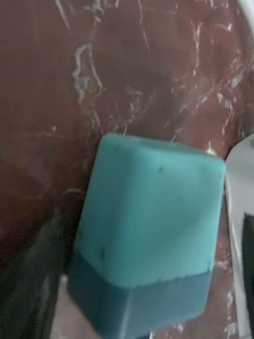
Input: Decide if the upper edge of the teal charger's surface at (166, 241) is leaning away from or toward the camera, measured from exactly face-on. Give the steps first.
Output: Normal (right, down, forward): (0.57, 0.26, -0.78)
Result: Toward.
